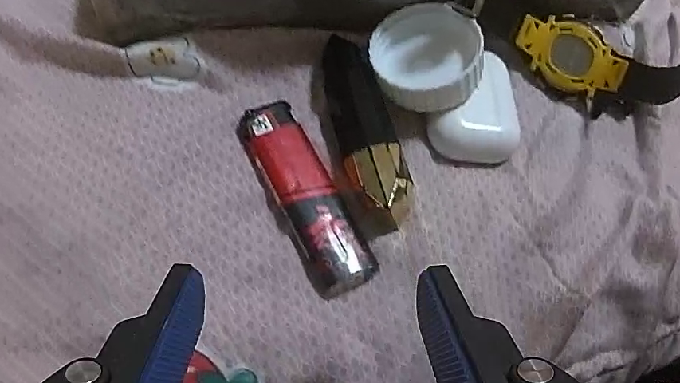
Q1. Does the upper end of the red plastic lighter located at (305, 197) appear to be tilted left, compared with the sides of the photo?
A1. yes

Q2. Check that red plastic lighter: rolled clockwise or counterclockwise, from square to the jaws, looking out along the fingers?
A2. counterclockwise

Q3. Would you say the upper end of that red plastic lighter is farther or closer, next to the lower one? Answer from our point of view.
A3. farther

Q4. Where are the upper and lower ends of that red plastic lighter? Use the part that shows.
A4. (258, 104) and (354, 289)

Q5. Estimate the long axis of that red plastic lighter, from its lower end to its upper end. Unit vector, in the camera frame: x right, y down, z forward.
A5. [-0.46, -0.84, 0.28]

